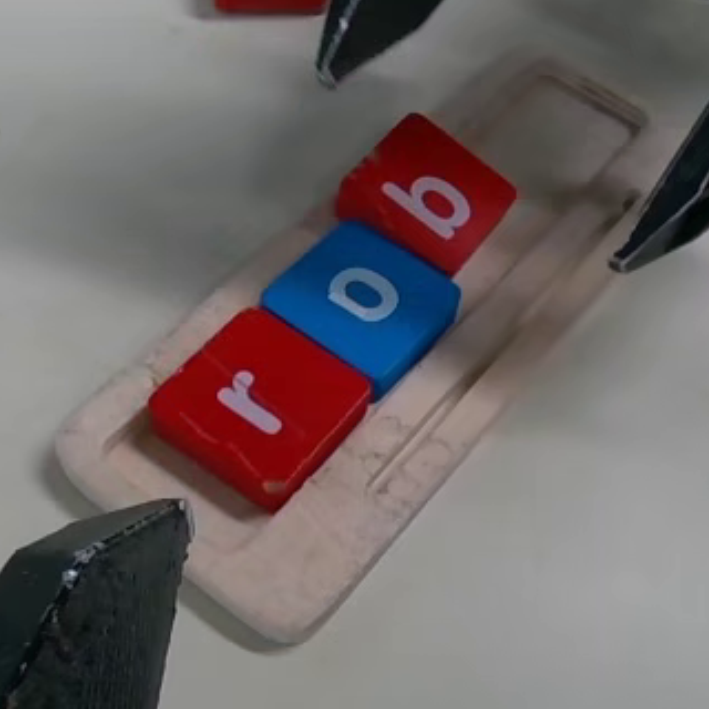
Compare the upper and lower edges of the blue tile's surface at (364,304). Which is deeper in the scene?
Upper.

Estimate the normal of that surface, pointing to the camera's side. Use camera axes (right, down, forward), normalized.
(0.11, -0.58, -0.81)

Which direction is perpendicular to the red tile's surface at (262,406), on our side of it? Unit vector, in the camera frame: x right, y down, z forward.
(0.11, -0.57, -0.81)

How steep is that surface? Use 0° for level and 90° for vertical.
0 degrees.

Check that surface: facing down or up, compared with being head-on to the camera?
Up.

